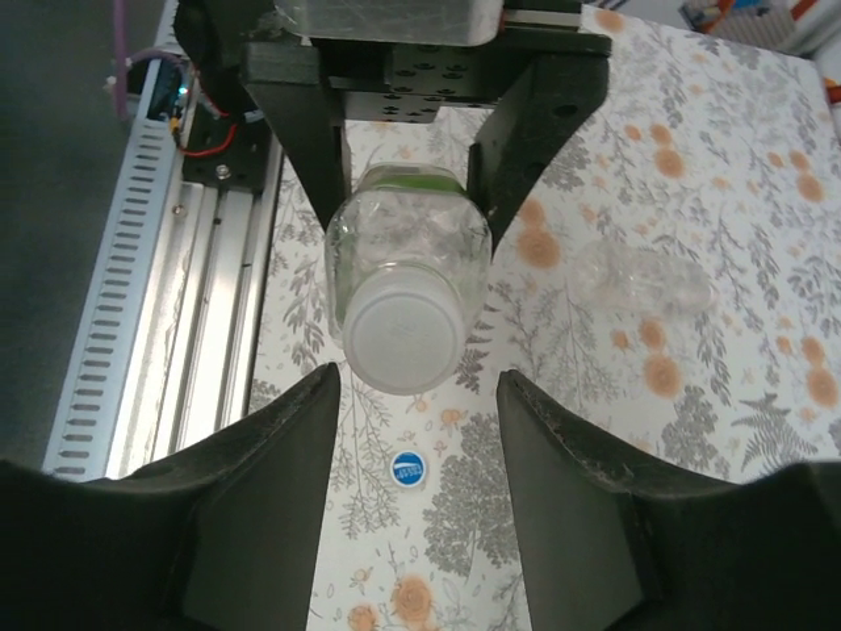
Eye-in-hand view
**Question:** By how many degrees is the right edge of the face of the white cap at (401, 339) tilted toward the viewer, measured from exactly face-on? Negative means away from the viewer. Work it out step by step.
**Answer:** Normal (right, down, forward): x=0.05, y=0.33, z=-0.94
Result: -1

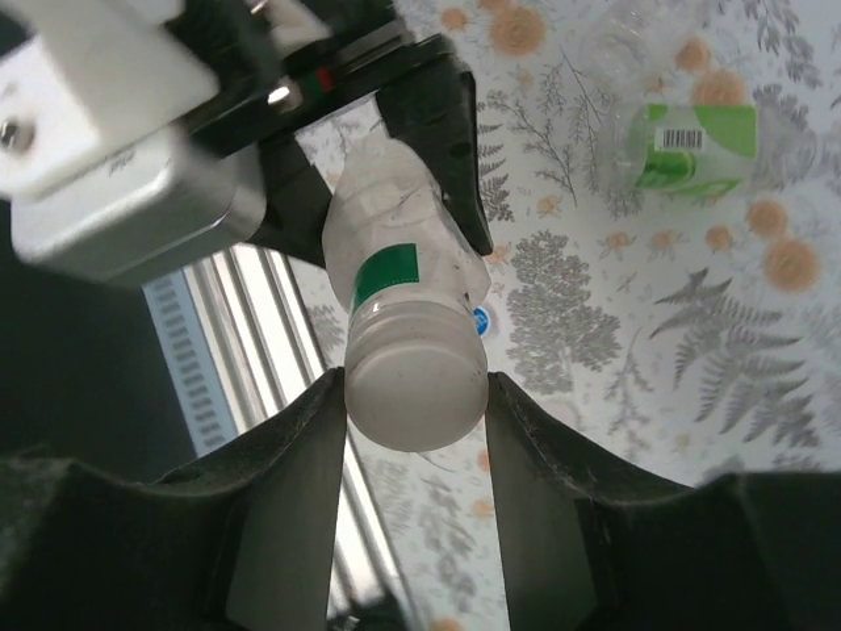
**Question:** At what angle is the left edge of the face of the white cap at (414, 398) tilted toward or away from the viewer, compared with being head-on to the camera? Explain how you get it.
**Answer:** Normal (right, down, forward): x=0.03, y=0.45, z=-0.89
Result: 2° toward the viewer

